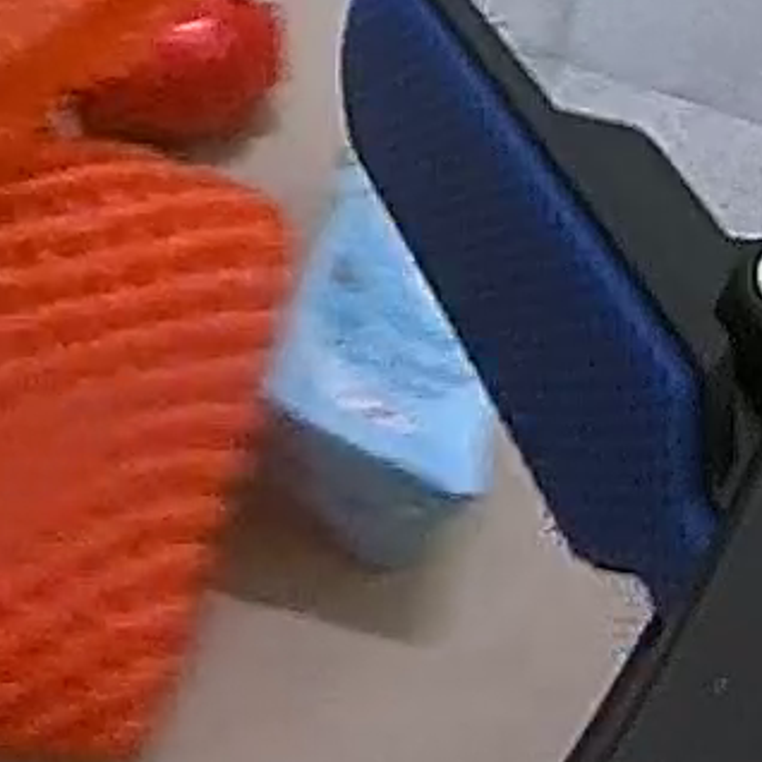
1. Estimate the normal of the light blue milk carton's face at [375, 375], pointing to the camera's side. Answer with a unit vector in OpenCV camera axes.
(0.53, -0.53, -0.67)
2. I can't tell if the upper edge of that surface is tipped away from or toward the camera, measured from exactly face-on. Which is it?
away
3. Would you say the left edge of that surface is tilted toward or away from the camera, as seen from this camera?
toward
